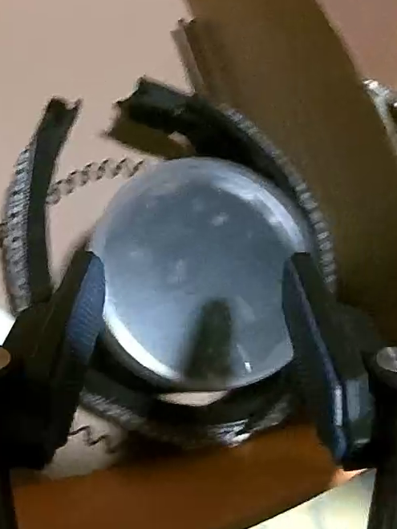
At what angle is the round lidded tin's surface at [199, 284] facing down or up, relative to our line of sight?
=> 16 deg up
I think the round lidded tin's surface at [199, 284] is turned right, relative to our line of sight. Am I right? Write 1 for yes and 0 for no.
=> 1
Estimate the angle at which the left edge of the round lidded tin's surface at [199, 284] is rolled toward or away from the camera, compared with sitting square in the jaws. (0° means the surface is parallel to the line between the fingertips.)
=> 18 deg toward
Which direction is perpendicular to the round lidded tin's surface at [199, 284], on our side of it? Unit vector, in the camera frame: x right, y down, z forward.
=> [0.34, -0.29, -0.89]
